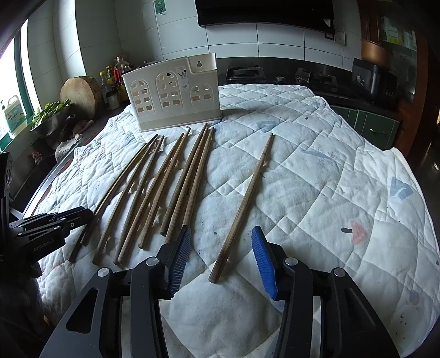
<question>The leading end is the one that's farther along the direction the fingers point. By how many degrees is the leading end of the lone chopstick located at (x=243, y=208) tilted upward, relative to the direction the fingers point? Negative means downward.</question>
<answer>33</answer>
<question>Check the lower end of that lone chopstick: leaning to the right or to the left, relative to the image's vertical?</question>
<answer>left</answer>
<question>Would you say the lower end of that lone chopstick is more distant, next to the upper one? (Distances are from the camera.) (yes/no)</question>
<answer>no</answer>
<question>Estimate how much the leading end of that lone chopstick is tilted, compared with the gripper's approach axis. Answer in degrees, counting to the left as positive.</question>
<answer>-27</answer>
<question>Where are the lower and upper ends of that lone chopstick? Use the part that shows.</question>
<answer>(x=211, y=282) and (x=271, y=132)</answer>
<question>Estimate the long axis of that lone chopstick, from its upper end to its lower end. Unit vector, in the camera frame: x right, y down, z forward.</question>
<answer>x=-0.39, y=0.65, z=-0.65</answer>
